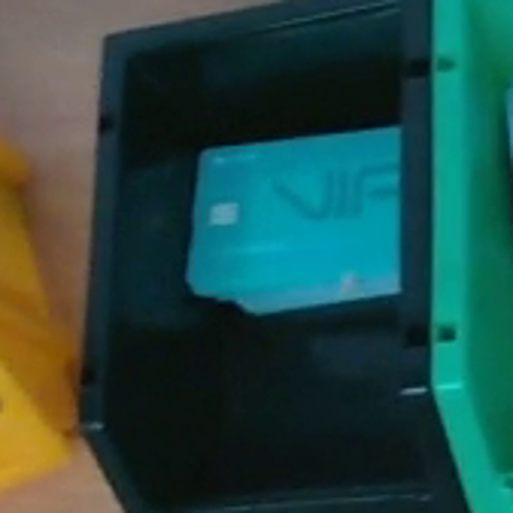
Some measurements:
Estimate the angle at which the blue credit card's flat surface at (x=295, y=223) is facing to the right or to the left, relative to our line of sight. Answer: 25° left.
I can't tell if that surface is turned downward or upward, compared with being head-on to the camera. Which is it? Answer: Up.
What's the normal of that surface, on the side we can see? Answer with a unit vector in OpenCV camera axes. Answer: [-0.42, -0.34, -0.84]
